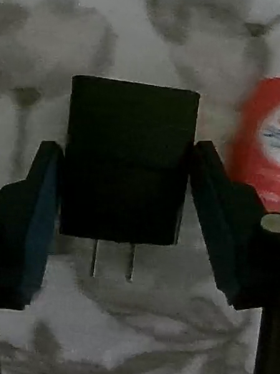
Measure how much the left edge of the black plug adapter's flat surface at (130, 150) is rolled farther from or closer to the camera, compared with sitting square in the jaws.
closer to the camera by 4°
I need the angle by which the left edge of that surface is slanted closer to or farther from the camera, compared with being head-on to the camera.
closer to the camera by 6°
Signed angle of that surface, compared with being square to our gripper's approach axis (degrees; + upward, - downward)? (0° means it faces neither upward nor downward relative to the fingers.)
25
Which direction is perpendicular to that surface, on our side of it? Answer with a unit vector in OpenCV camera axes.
(0.12, 0.17, -0.98)
